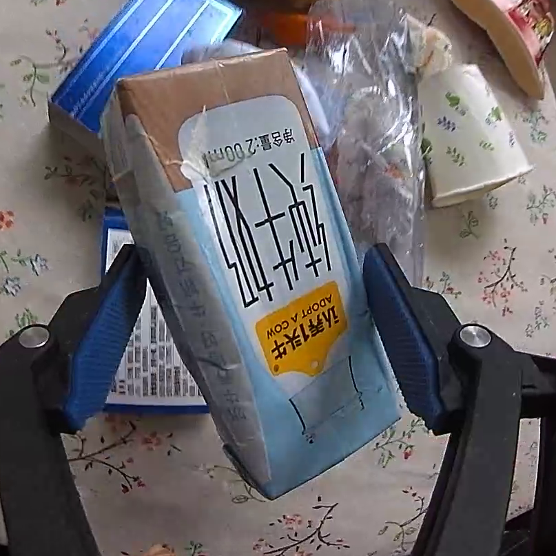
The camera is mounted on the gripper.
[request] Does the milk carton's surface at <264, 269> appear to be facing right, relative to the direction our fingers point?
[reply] Yes
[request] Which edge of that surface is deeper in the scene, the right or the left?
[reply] Right
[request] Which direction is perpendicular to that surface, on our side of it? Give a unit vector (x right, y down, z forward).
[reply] x=0.48, y=0.09, z=-0.87
